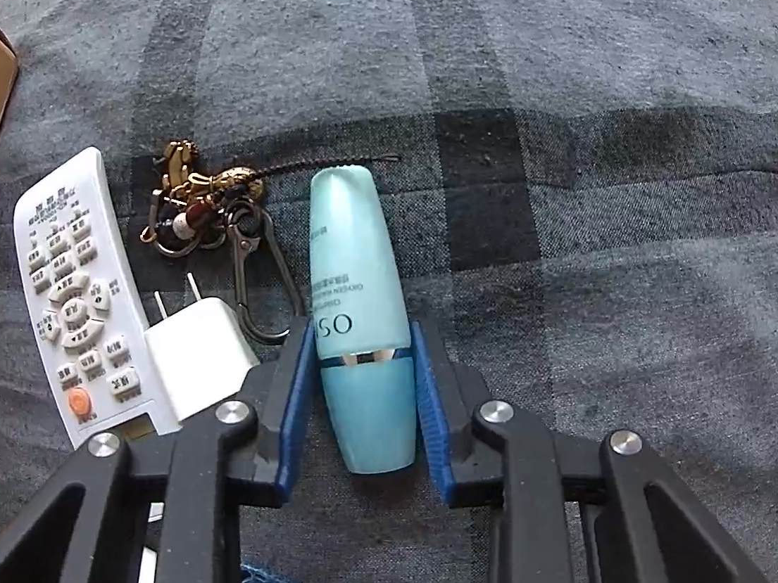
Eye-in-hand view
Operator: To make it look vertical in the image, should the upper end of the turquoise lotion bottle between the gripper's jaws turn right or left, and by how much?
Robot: turn it 6° right
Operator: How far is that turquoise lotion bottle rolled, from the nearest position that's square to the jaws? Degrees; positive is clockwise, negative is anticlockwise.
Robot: -7
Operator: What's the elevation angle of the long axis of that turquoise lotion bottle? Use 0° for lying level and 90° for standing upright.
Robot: 0°
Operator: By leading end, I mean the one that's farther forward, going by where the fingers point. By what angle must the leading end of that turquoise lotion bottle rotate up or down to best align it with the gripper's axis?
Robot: turn it 56° down
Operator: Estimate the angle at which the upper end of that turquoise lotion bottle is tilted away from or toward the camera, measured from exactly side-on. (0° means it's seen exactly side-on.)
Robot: 7° away
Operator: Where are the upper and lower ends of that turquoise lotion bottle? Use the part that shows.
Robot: <344, 166> and <374, 473>
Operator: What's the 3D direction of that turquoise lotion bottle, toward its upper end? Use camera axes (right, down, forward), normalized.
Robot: [-0.11, -0.98, 0.16]
